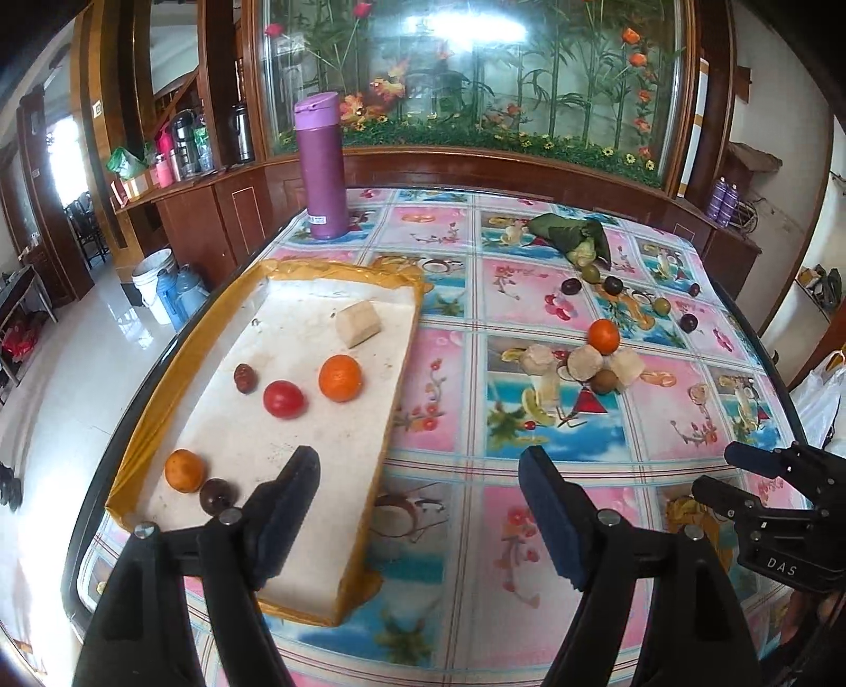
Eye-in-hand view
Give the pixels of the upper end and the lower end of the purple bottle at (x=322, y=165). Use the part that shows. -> (x=316, y=93) and (x=331, y=238)
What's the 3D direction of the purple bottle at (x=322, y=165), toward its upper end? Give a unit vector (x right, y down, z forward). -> x=0.02, y=-0.72, z=-0.70
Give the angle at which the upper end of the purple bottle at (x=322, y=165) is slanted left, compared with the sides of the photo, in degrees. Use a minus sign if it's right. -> 6
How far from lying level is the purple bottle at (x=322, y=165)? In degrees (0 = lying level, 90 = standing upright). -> 90 deg.
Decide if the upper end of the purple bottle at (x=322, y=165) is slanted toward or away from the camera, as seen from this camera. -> Toward the camera.
